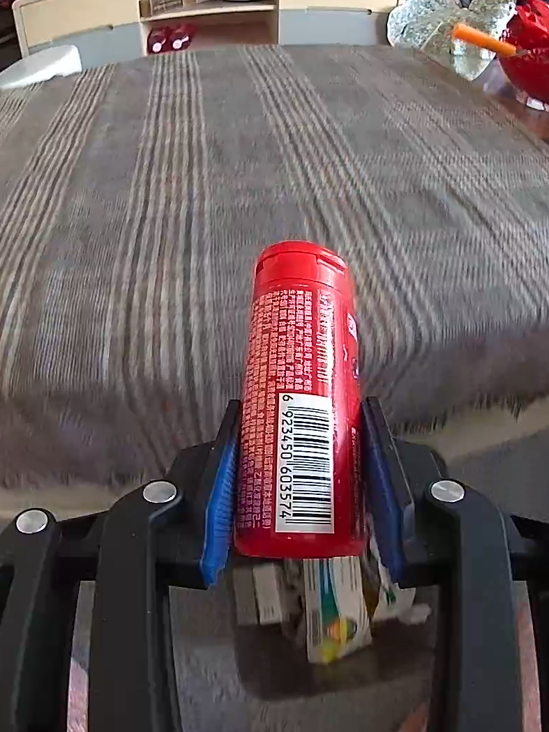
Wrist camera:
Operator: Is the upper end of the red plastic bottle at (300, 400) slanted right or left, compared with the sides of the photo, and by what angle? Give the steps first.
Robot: Ends: upper (299, 241); lower (301, 558)
Result: 0°
